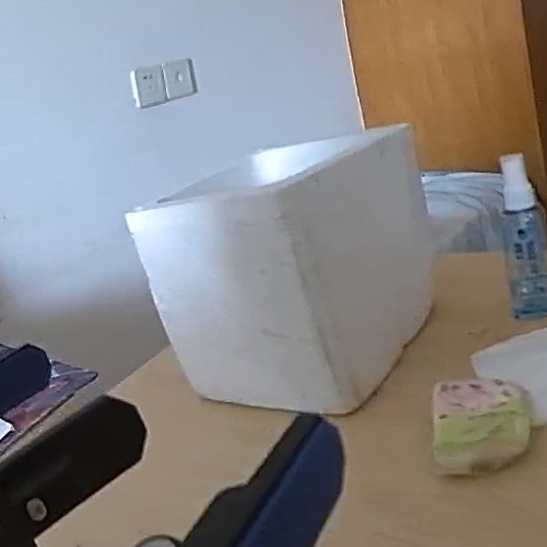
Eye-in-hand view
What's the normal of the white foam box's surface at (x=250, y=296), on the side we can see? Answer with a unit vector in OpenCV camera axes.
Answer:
(-0.60, 0.42, -0.68)
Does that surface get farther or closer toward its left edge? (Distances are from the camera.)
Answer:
farther
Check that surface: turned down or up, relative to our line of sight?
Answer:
down
